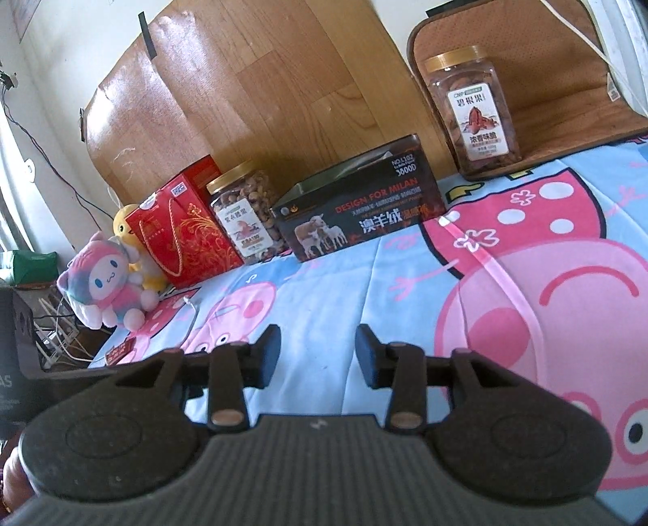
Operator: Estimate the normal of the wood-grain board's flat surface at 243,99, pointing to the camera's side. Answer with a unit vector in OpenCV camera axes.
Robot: [-0.22, 0.58, -0.78]
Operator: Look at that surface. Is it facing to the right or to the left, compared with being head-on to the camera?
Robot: Left.
